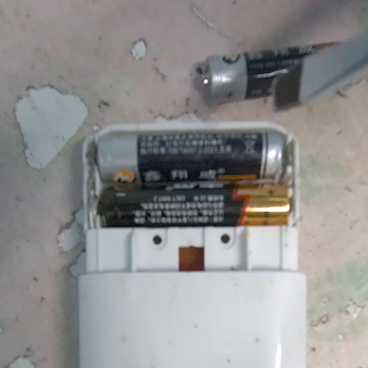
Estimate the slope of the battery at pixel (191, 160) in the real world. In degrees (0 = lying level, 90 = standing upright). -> 4°
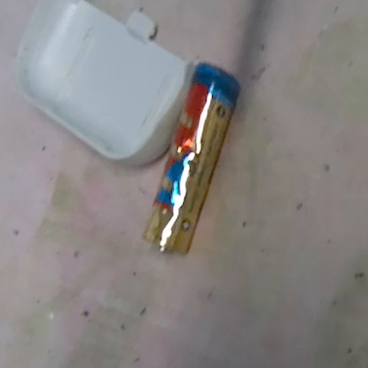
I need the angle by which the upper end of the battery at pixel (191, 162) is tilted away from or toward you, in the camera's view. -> 4° away from me
